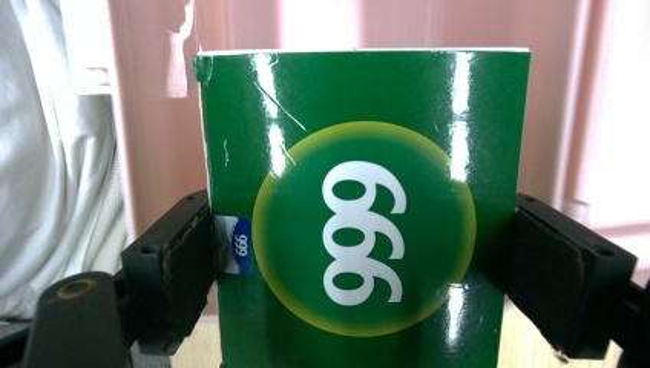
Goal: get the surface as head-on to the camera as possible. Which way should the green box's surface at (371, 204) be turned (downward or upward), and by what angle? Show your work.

Normal (right, down, forward): (-0.03, 0.20, -0.98)
Result: turn it 15 degrees up

